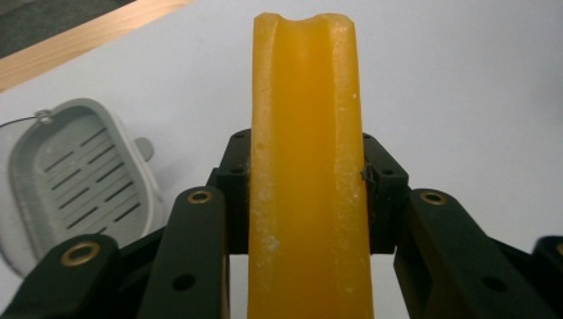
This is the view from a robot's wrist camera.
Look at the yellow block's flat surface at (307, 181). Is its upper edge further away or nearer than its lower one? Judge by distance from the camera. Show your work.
Normal (right, down, forward): [0.01, -0.24, -0.97]
Result: further away

